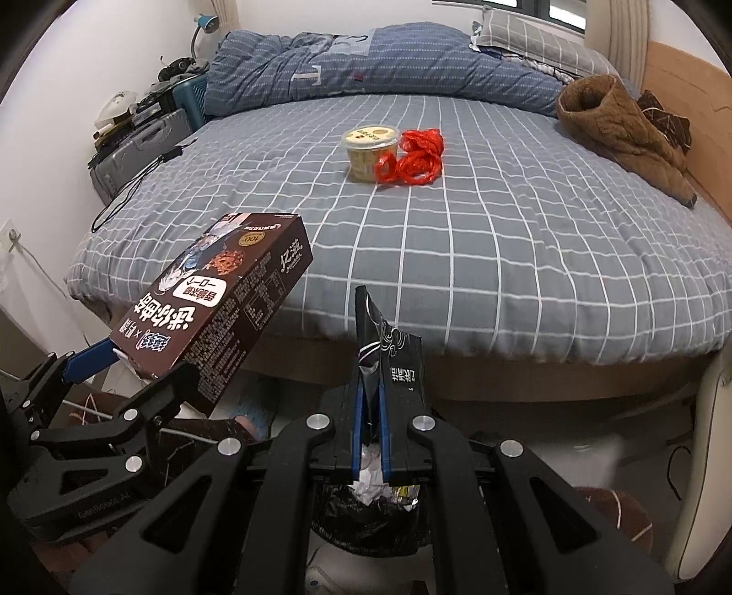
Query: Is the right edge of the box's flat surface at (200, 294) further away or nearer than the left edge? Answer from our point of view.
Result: nearer
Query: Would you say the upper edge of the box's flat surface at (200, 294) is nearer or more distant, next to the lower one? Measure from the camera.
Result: more distant
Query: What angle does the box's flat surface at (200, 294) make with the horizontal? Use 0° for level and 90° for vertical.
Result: 6 deg
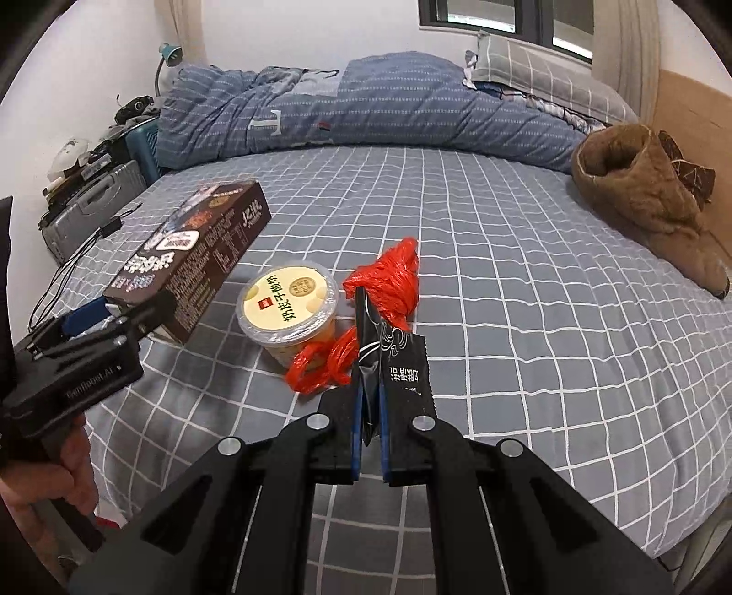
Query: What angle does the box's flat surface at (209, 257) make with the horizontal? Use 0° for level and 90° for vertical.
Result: 82 deg
